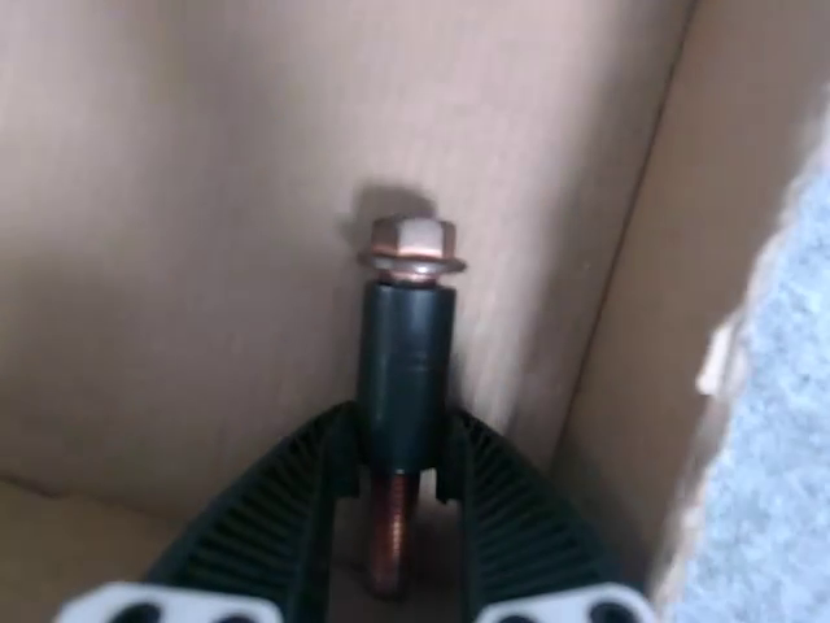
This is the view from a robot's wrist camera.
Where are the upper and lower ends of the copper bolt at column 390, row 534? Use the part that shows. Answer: column 396, row 474 and column 383, row 598
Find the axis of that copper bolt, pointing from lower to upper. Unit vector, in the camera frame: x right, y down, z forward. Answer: [0.10, -0.99, -0.09]
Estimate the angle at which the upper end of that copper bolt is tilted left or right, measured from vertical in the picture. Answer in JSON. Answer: {"direction": "right", "degrees": 6}
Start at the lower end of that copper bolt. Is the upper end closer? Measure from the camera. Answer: yes
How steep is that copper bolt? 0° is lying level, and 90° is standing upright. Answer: 10°
